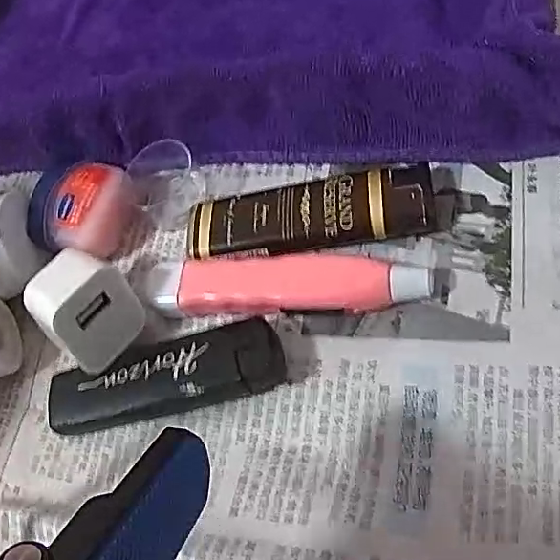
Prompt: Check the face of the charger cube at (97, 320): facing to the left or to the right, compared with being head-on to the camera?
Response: Right.

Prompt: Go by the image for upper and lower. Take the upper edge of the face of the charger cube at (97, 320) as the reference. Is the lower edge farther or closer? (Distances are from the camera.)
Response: Farther.

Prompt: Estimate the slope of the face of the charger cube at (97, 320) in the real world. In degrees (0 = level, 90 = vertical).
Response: 71 degrees.

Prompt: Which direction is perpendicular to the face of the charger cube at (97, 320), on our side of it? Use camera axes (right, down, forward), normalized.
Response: (0.66, 0.23, -0.72)

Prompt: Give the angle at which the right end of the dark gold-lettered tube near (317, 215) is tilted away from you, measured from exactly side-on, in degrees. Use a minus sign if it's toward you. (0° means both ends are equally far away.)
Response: -13

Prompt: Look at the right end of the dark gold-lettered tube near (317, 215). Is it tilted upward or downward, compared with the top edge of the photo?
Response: Up.

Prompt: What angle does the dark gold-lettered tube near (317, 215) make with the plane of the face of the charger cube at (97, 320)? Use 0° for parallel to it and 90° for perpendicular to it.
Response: 54 degrees.

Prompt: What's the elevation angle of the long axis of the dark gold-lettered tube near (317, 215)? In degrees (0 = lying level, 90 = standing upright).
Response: 1 degree.

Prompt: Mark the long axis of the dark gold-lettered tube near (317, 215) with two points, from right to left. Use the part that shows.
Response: (452, 197) and (183, 235)

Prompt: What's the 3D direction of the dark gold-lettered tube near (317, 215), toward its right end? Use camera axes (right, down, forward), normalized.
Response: (0.95, -0.12, -0.29)

